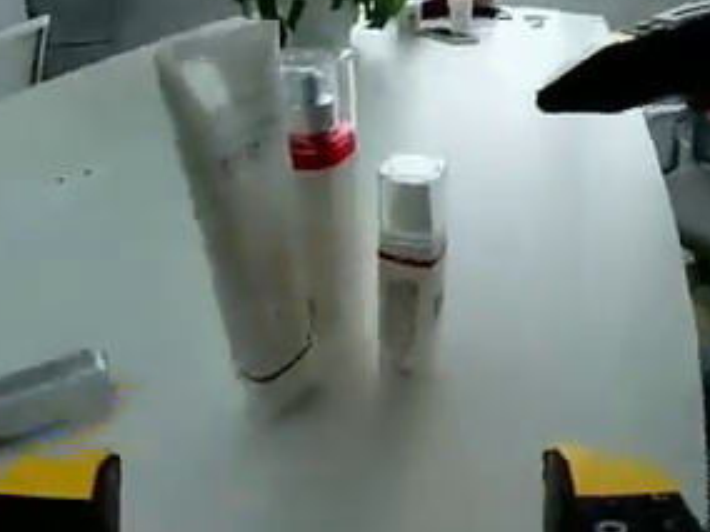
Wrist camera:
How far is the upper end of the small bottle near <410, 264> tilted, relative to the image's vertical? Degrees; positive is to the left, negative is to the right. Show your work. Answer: Ends: upper <413, 155>; lower <405, 373>
Result: -2
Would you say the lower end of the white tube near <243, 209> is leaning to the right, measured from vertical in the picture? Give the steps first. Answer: Ends: lower <283, 393>; upper <210, 23>
Result: Yes
